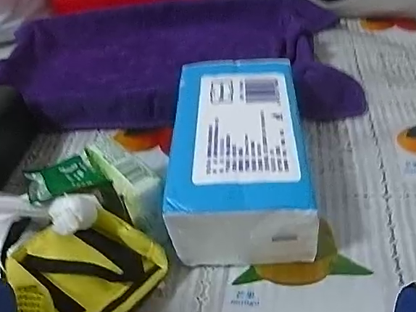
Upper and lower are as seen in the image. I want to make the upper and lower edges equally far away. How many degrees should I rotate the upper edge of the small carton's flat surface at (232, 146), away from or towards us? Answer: Turn it towards us by 48°.
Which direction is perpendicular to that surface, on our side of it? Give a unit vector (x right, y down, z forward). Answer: [-0.10, -0.72, -0.68]
